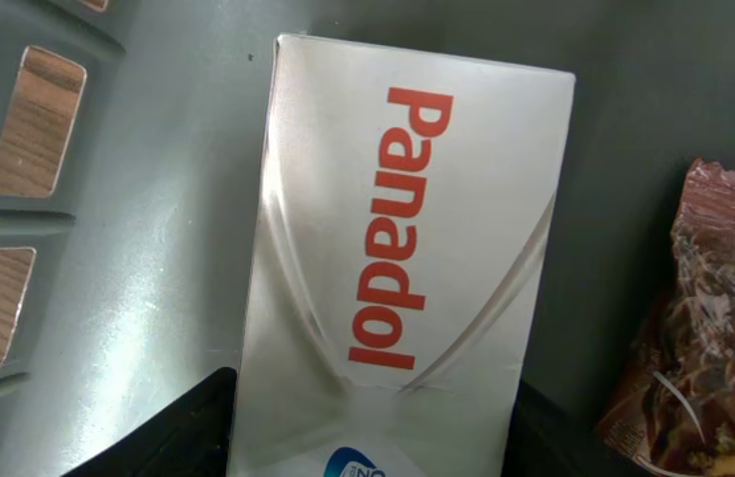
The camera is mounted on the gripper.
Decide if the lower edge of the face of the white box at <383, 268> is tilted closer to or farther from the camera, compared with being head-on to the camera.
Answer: farther from the camera
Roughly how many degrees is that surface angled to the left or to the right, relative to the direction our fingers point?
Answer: 0 deg
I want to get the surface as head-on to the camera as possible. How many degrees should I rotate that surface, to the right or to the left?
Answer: turn it to the left by 3 deg
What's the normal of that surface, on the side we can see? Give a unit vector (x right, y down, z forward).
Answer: [0.01, 0.08, -1.00]
